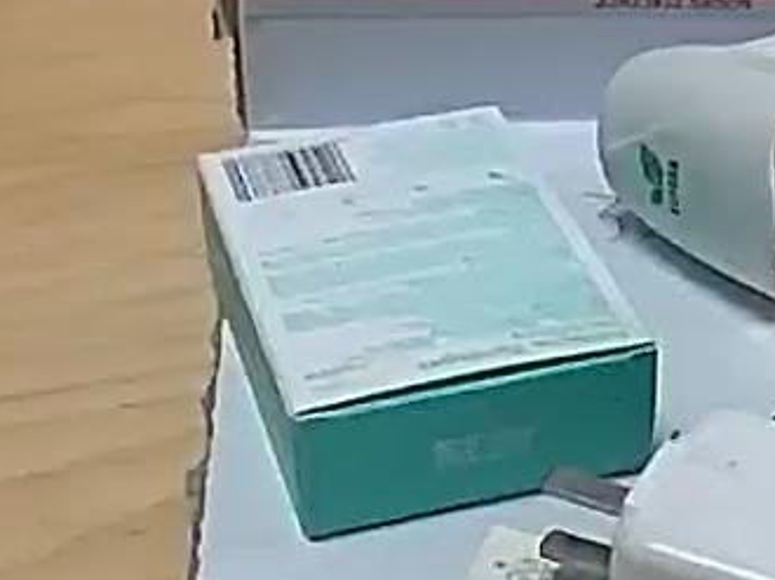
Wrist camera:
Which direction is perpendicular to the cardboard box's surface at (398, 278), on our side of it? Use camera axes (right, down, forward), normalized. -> x=-0.04, y=-0.83, z=-0.56
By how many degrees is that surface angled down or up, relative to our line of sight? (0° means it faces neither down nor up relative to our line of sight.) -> 56° up
